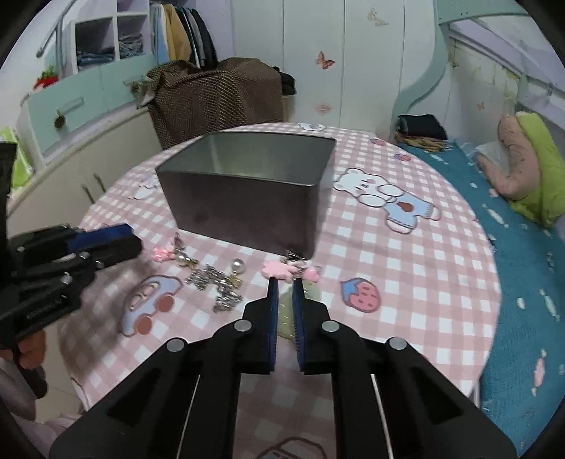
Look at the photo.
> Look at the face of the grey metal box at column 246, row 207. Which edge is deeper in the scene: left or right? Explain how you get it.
Normal (right, down, forward): x=-0.32, y=0.65, z=-0.69
Result: left
